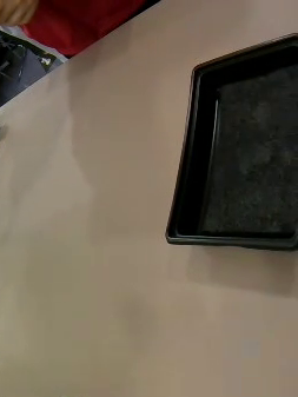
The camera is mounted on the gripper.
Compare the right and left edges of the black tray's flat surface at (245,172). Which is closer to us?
right
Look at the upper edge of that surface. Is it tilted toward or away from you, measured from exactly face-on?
away
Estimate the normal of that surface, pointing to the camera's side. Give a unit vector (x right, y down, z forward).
x=-0.70, y=-0.40, z=-0.59
